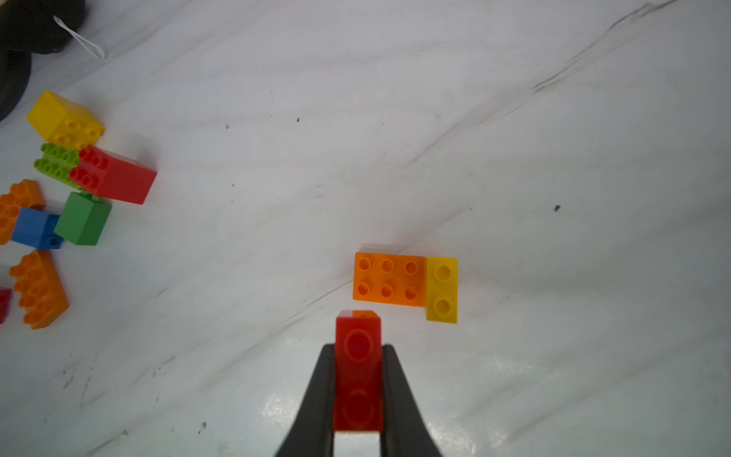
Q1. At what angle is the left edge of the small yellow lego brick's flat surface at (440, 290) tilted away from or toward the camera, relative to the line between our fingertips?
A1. 9° away

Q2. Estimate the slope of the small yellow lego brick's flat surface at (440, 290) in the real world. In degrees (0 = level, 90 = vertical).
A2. 1°

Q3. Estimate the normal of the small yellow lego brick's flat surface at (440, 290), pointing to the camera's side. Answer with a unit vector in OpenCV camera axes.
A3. x=-0.12, y=-0.12, z=-0.98

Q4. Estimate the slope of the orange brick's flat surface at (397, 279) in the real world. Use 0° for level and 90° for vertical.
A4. 2°

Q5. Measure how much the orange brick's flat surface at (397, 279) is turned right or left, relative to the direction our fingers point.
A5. 12° left

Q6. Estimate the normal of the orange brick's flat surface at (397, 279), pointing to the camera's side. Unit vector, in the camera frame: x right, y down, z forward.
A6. x=-0.14, y=-0.15, z=-0.98

